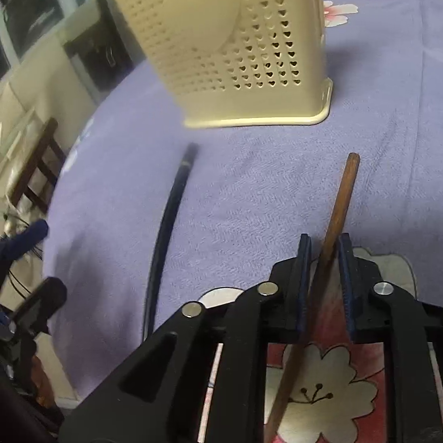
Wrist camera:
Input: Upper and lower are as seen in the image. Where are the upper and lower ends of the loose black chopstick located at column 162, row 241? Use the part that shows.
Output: column 194, row 143 and column 147, row 342
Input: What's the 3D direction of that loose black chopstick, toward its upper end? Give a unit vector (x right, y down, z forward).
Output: (0.20, -0.91, 0.37)
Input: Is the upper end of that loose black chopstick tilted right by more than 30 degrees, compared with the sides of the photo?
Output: no
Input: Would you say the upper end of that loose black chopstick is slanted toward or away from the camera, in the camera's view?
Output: away
